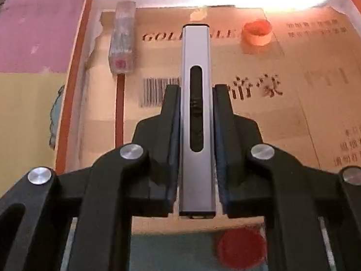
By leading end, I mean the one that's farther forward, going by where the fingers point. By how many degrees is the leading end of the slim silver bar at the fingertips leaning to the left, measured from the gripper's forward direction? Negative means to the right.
0
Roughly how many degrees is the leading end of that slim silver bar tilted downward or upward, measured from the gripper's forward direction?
25 degrees upward
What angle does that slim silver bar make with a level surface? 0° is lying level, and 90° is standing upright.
1 degree
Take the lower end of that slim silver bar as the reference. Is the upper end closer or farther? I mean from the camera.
Farther
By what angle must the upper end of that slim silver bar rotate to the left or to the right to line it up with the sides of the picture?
0 degrees
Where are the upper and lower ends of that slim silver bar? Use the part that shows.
197,24 and 196,217
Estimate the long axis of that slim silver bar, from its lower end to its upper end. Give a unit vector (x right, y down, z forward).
x=0.04, y=-0.89, z=0.45
